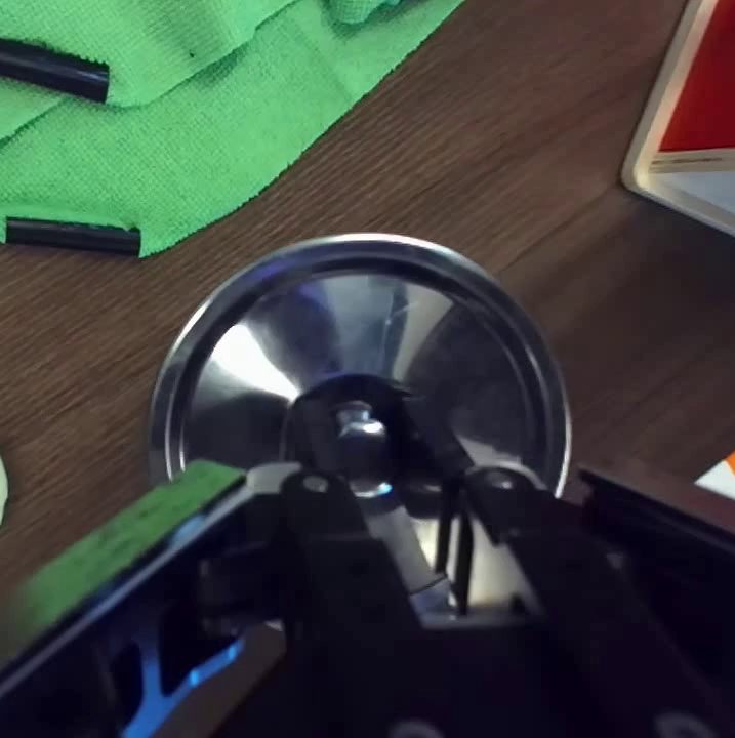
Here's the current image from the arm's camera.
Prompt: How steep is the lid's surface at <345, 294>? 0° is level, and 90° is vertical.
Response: 10 deg

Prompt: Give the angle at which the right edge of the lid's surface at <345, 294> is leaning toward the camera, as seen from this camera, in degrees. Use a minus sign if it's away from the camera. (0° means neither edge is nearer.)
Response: -14

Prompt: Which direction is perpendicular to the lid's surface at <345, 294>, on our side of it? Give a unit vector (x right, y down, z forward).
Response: [0.26, 0.19, -0.95]

